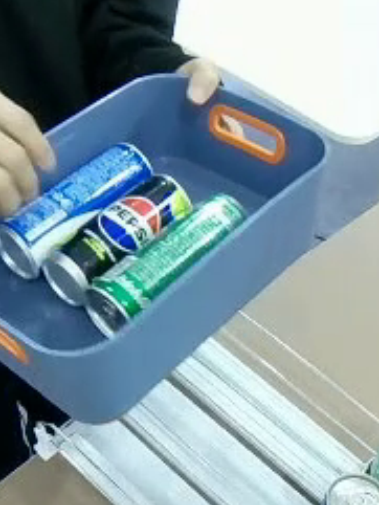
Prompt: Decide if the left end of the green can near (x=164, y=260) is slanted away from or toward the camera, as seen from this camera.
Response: toward

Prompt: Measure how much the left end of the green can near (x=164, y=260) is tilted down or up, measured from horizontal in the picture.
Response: 38° down

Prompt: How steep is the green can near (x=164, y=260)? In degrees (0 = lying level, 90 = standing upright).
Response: 1°

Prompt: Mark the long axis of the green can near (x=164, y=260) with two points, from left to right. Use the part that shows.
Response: (x=91, y=319) and (x=238, y=203)

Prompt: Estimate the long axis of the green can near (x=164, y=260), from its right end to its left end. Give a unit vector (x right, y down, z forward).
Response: [-0.68, 0.54, -0.51]

